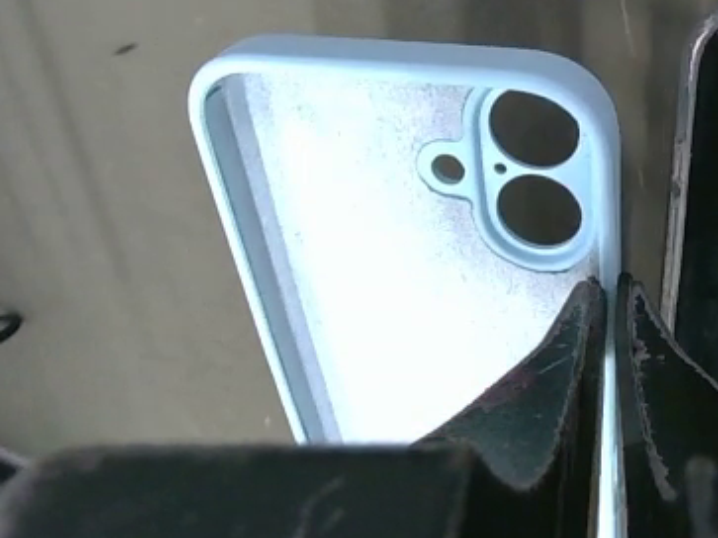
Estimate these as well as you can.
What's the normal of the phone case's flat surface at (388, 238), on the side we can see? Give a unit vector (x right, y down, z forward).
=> [-0.40, 0.60, -0.69]
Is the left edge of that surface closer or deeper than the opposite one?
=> Deeper.
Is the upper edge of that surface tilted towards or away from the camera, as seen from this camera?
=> Towards the camera.
